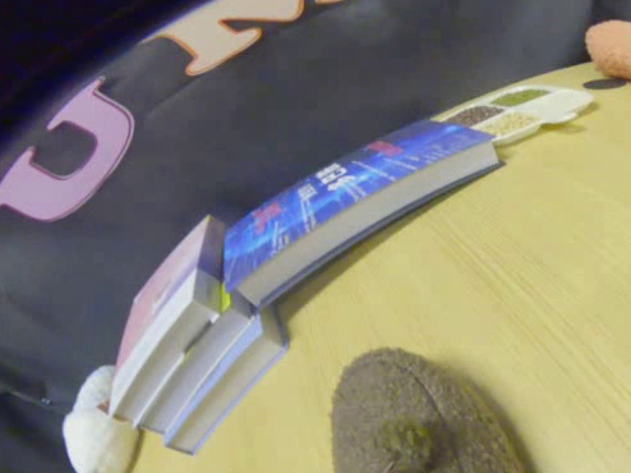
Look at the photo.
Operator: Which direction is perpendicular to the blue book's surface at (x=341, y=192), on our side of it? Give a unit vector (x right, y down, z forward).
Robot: x=-0.53, y=-0.74, z=-0.41
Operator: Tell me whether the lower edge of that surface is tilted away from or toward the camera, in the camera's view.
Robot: Toward.
